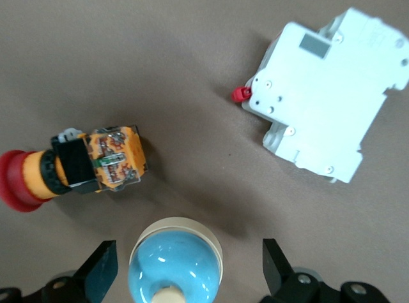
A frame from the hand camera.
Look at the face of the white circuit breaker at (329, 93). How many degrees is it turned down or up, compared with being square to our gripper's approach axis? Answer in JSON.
{"direction": "down", "degrees": 3}
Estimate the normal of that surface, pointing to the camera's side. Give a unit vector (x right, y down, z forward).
(-0.03, 0.16, -0.99)
